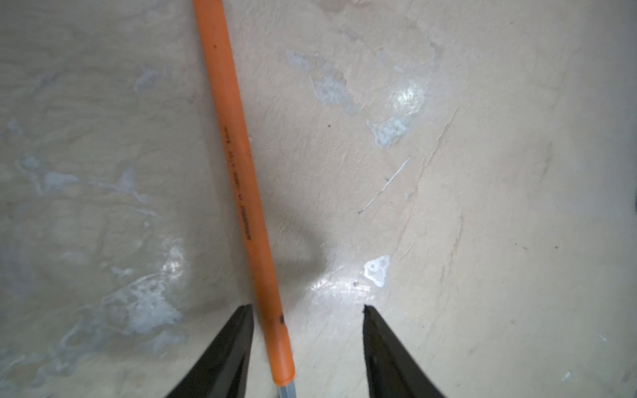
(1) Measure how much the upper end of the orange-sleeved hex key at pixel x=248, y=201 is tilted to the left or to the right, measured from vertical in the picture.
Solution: 12° left
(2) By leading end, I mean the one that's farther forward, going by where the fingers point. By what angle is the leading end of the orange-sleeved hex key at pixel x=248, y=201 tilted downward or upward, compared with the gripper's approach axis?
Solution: 74° up
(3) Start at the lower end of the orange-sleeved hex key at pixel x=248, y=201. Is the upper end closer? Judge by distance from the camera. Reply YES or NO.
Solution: YES
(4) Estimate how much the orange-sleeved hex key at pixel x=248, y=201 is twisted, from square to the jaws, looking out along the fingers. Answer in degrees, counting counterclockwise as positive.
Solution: 10
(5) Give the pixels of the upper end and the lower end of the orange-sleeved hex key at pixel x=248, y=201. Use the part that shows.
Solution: x=206, y=0 and x=288, y=396
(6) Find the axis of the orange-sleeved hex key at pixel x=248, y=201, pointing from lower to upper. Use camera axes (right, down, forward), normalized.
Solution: [-0.15, -0.96, -0.22]
